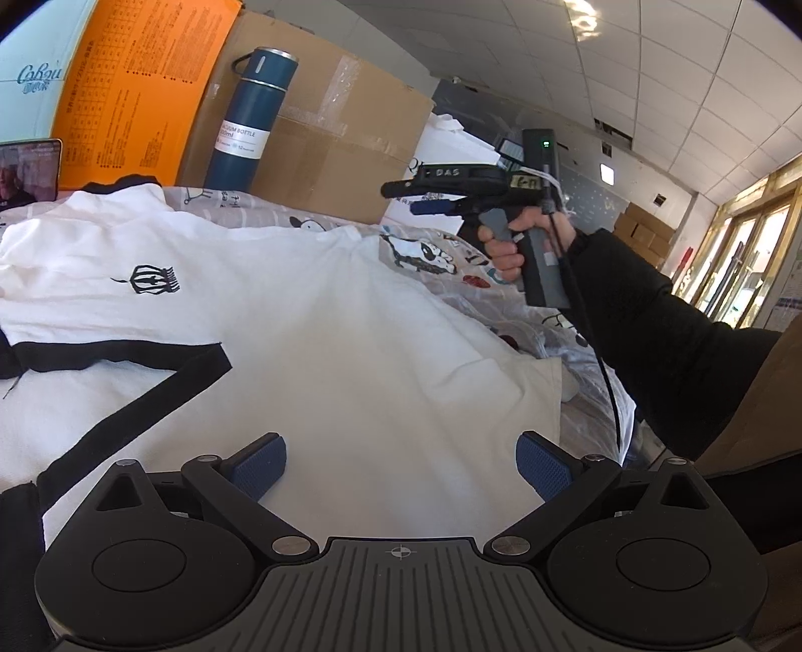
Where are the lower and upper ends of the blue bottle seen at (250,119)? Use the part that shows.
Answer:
(225,192) and (280,50)
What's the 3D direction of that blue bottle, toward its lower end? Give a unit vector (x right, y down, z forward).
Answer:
x=-0.40, y=0.83, z=0.39
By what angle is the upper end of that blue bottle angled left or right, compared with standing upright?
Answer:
0°.
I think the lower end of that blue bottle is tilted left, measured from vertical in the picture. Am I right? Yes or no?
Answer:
Yes.
